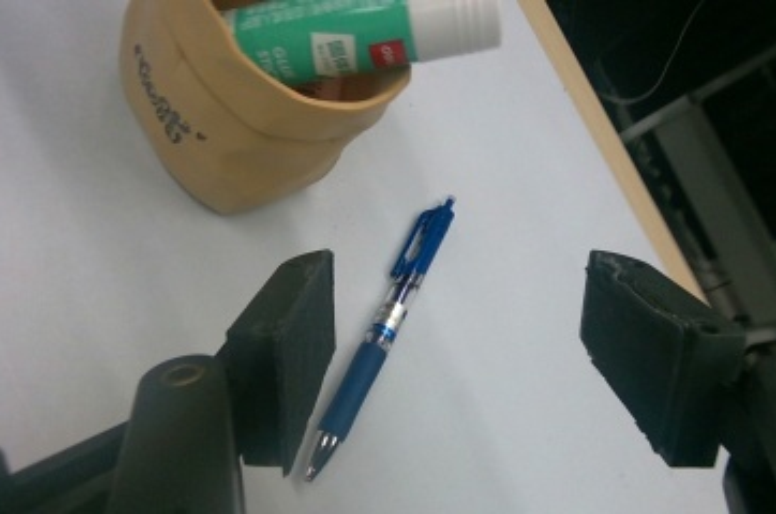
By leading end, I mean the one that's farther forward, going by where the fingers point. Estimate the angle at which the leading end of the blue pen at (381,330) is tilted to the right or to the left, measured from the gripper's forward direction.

23° to the right

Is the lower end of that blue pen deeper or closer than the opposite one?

closer

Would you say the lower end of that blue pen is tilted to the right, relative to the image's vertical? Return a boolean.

false

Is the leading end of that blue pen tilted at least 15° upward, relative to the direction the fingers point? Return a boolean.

true

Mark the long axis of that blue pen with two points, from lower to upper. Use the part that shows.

(311,480) and (445,195)

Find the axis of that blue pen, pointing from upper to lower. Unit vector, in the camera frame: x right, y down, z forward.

(-0.37, 0.72, -0.58)

